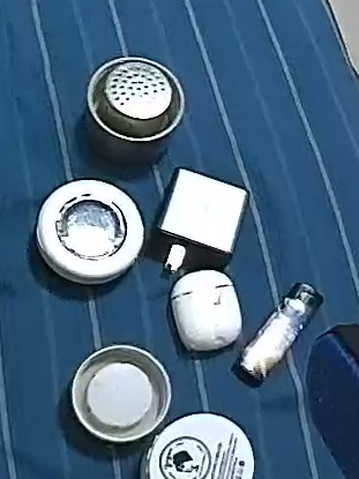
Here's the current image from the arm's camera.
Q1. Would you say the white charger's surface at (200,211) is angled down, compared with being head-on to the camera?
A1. No.

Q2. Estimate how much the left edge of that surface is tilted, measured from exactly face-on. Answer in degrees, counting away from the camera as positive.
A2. -13

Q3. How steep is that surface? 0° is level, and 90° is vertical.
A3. 2 degrees.

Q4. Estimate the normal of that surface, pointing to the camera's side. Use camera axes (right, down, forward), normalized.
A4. (0.19, -0.32, -0.93)

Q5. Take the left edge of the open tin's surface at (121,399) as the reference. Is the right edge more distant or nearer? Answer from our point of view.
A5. More distant.

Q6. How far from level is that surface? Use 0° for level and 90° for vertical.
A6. 4 degrees.

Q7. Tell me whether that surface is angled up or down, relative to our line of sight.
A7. Up.

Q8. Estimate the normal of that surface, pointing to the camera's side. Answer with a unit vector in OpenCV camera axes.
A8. (0.20, -0.41, -0.89)

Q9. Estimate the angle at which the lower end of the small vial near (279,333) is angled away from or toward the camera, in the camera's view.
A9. Toward by 23 degrees.

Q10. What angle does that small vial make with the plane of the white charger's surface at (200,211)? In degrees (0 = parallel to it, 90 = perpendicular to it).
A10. 3 degrees.

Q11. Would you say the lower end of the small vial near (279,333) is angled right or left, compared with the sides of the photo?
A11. Left.

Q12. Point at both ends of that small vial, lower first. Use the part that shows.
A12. (246,381) and (310,285)

